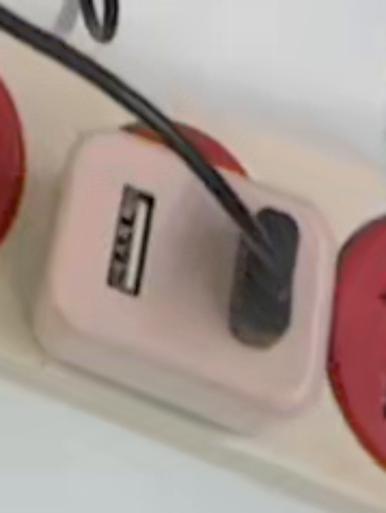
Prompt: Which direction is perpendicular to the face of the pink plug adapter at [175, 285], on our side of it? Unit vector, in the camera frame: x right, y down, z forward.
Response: x=0.17, y=-0.08, z=-0.98

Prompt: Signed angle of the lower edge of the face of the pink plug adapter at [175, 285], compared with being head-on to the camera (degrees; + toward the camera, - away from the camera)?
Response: 4

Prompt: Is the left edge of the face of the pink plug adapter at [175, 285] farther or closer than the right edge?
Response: closer

